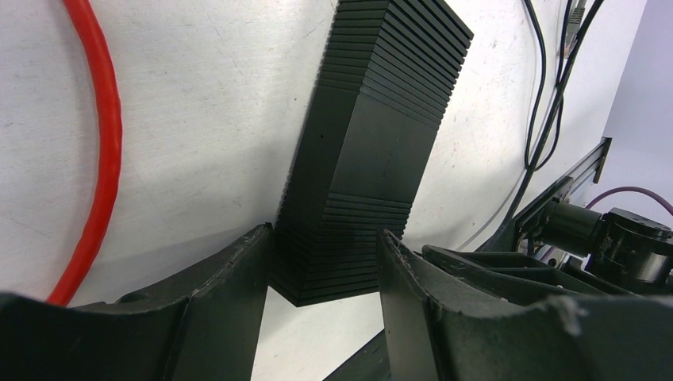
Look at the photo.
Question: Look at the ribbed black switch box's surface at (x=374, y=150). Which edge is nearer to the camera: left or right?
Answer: The left edge

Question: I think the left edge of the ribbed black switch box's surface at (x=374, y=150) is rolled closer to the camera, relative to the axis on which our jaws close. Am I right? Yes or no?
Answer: Yes

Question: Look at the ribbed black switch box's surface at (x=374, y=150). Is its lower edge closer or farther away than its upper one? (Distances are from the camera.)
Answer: Farther away

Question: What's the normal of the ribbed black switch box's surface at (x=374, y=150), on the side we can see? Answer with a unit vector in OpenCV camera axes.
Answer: [0.63, 0.29, -0.73]

